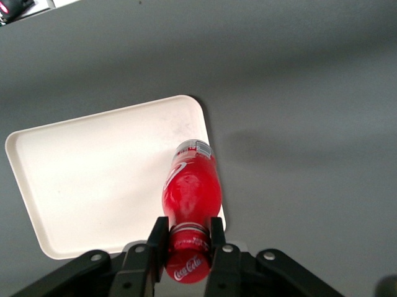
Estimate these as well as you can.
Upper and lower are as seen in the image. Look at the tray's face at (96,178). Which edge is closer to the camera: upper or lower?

the upper edge

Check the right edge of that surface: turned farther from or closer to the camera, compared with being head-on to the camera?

closer to the camera

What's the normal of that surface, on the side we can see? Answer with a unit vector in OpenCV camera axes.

(-0.11, 0.20, -0.97)

